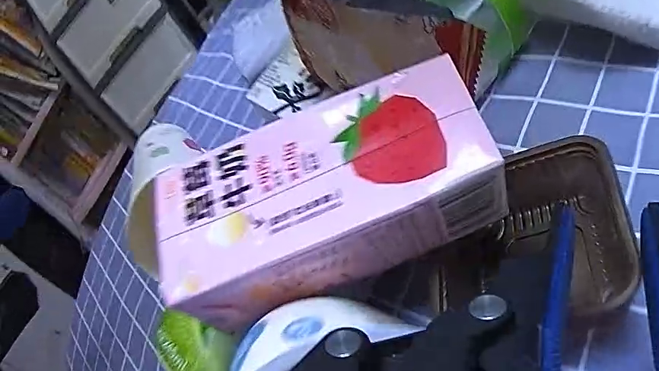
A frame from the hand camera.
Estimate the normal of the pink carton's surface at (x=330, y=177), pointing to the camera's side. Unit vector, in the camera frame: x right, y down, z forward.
[-0.37, -0.44, -0.82]
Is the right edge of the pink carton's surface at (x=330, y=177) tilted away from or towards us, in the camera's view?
towards us
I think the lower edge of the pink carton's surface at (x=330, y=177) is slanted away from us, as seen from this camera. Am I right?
no
